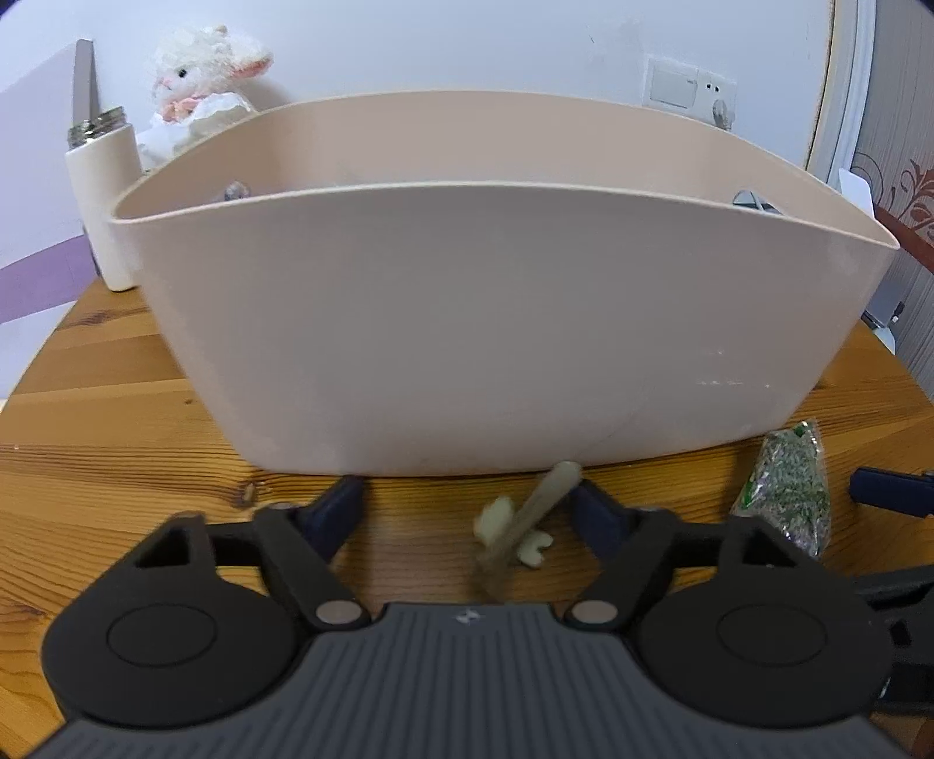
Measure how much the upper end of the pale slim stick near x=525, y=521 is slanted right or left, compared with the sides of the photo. 39 deg right
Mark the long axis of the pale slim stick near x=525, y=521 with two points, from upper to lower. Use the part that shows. x=573, y=460 and x=475, y=580
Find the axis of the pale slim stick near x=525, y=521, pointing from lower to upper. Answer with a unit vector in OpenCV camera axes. [0.63, -0.76, 0.13]
